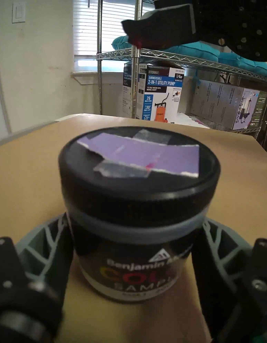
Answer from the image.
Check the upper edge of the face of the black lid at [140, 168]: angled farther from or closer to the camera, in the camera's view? farther
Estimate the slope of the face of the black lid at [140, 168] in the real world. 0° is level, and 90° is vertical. 2°
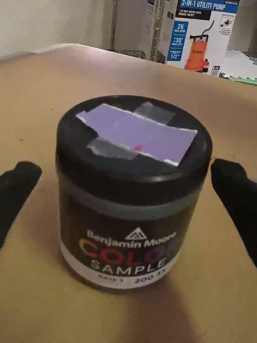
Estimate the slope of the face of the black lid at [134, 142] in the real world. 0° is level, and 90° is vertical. 1°
